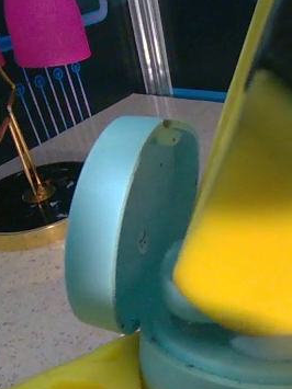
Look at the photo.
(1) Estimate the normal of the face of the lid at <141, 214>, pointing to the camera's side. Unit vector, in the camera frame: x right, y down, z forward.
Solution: (0.95, 0.14, -0.29)
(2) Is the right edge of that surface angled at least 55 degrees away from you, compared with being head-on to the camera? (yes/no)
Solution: Yes
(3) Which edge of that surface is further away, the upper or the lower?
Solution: The lower edge
